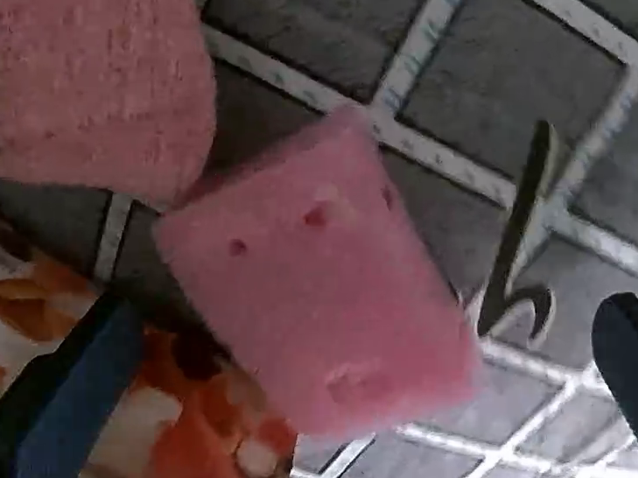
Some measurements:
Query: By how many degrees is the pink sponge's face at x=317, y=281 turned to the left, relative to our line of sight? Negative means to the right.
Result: 6
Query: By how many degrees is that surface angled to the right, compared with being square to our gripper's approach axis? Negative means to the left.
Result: -1
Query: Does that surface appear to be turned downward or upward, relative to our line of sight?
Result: Downward
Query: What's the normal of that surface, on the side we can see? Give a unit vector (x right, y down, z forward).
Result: x=-0.09, y=0.39, z=-0.92
